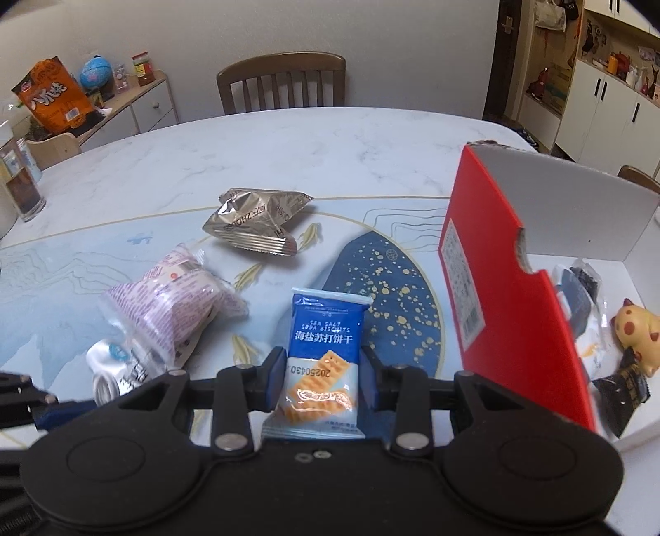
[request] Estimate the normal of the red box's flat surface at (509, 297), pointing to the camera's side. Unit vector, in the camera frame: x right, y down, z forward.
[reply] (-1.00, -0.01, 0.04)
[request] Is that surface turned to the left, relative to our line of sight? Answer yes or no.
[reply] Yes.
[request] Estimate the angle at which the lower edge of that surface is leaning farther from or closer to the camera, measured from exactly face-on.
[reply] 0°.
